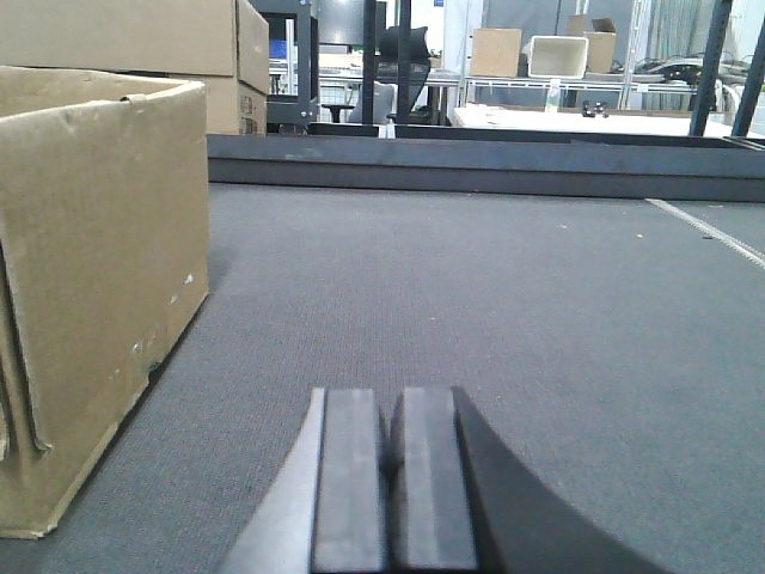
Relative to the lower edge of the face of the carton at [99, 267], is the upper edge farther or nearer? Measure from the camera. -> nearer
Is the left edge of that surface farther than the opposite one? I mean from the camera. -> no
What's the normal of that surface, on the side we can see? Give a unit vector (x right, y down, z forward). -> [1.00, 0.08, 0.03]
